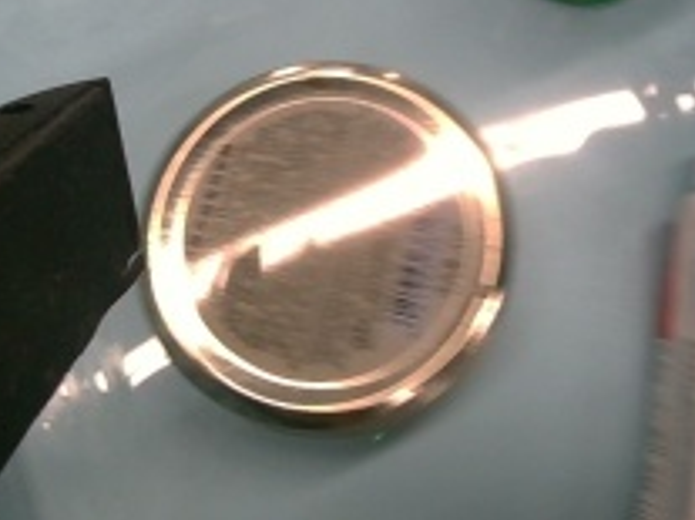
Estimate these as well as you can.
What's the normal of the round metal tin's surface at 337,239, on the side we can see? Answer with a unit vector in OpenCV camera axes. (-0.06, -0.16, -0.99)
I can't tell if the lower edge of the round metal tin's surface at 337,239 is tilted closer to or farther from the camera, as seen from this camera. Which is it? closer
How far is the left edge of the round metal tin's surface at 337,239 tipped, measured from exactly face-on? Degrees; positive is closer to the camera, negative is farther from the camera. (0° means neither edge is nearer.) -4
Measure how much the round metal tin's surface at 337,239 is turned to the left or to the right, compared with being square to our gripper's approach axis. right by 4°
